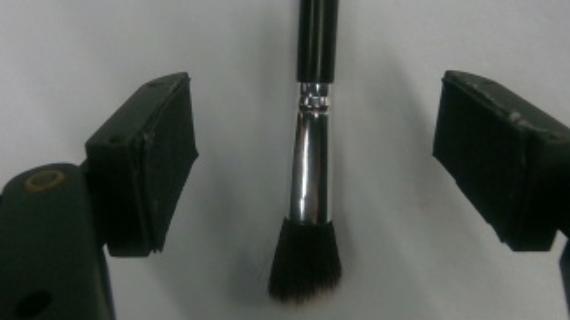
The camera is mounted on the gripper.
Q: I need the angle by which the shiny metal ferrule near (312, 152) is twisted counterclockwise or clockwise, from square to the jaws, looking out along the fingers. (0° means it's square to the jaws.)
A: 0°
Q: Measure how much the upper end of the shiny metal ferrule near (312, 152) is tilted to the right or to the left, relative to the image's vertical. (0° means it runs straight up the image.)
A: right by 1°
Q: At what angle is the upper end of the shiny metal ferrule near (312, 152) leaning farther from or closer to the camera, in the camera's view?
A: closer by 16°
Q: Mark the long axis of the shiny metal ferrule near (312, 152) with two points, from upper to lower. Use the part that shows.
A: (313, 83) and (310, 223)
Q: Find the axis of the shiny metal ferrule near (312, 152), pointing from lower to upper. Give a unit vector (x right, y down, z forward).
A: x=0.01, y=-0.96, z=-0.29
